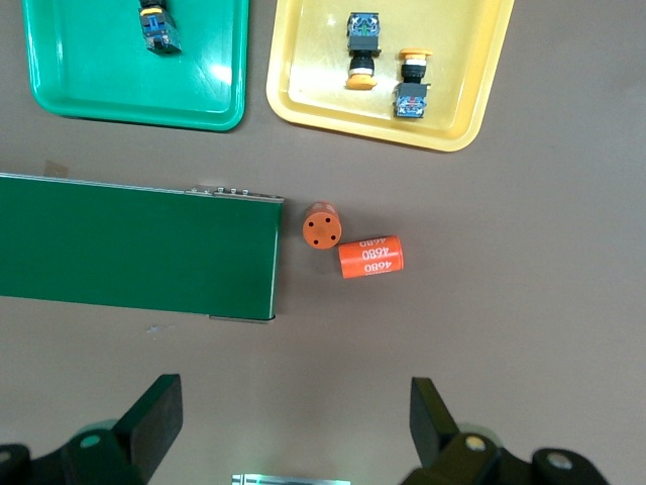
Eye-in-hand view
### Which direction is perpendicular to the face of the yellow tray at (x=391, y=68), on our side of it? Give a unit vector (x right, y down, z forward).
(0.01, 0.26, -0.97)

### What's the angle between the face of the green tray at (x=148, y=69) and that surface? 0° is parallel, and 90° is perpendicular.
0°.

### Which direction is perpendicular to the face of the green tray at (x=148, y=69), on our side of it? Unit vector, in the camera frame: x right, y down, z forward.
(0.01, 0.26, -0.97)

